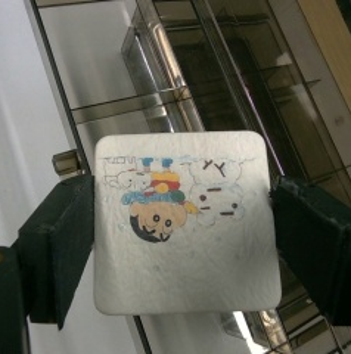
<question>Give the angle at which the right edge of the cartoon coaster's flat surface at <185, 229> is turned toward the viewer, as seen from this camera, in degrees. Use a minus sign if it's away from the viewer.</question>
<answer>-4</answer>
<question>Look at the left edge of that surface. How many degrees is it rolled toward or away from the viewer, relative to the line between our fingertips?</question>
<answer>Away from the viewer by 1°.</answer>
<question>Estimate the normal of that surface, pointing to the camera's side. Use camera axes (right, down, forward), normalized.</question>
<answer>[0.05, -0.14, -0.99]</answer>
